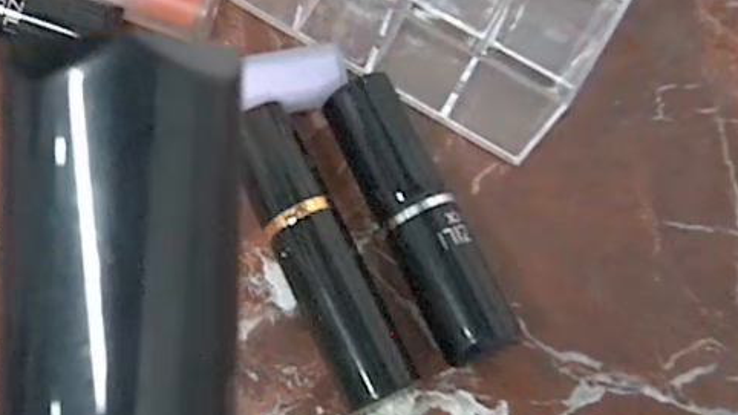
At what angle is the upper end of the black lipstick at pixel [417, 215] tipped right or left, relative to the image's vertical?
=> 27° left
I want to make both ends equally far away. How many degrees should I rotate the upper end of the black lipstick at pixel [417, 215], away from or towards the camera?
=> turn it 14° towards the camera
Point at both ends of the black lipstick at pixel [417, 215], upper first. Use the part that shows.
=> [349, 80] and [488, 356]
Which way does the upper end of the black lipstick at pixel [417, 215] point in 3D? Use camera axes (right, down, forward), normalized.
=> [-0.44, -0.86, 0.26]
